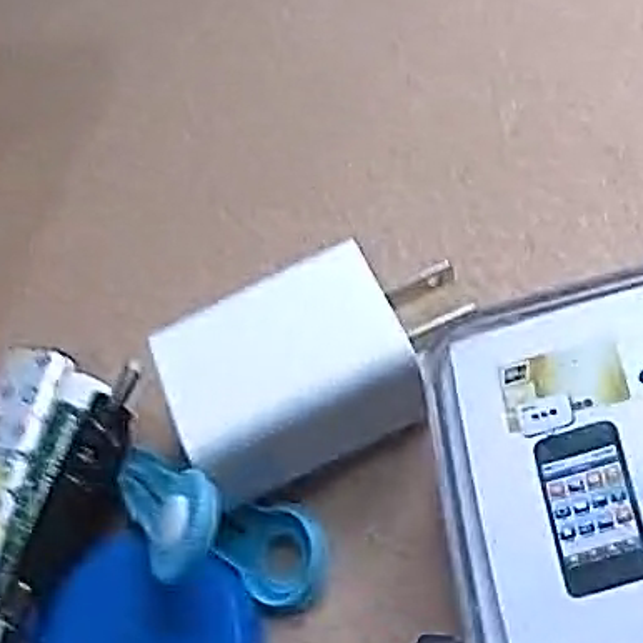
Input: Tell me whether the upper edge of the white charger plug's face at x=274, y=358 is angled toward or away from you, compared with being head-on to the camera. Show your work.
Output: Normal (right, down, forward): (-0.25, -0.58, -0.77)
Result: away
